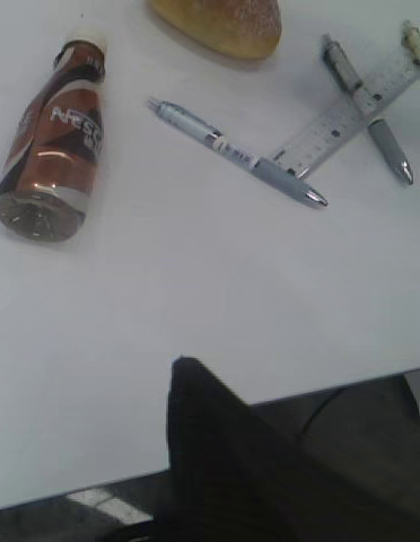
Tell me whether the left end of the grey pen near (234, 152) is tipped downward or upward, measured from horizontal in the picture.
Upward.
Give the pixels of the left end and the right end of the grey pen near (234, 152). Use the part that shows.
(148, 100) and (326, 207)
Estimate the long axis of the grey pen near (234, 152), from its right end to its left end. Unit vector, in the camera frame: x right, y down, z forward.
(-0.82, -0.57, -0.01)
